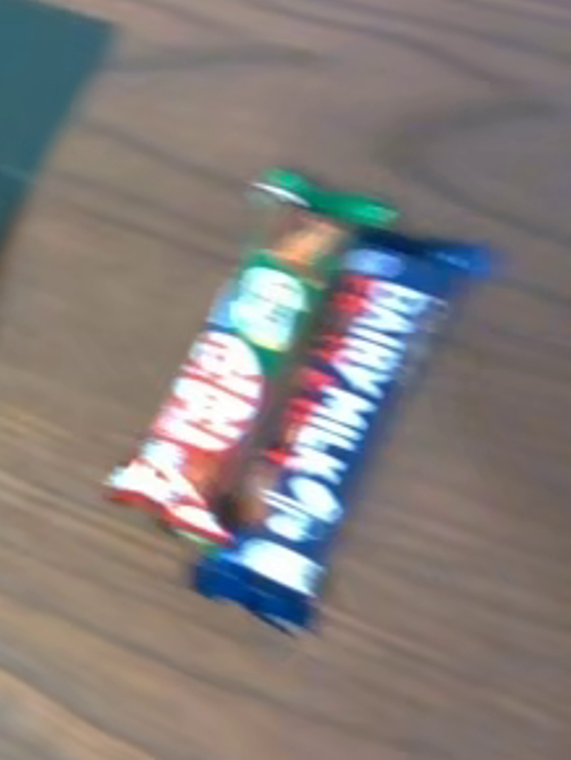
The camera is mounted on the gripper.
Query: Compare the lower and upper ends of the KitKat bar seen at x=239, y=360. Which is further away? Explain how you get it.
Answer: Ends: upper x=330, y=183; lower x=156, y=522
Axis, lower to upper (right, down, forward): x=0.38, y=-0.87, z=0.32
Result: upper
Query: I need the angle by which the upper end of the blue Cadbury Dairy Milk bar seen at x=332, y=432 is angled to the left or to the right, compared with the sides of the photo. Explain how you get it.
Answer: Ends: upper x=419, y=233; lower x=250, y=616
Result: right by 24°
